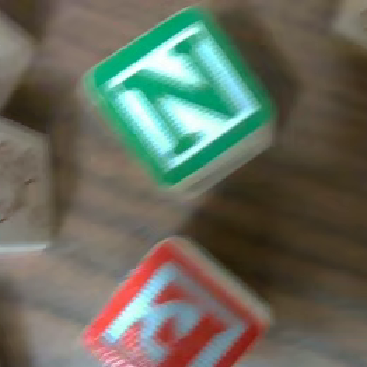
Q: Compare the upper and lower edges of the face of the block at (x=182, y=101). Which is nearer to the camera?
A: The lower edge.
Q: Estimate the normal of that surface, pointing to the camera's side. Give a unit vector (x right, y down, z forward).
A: x=-0.19, y=-0.10, z=-0.98
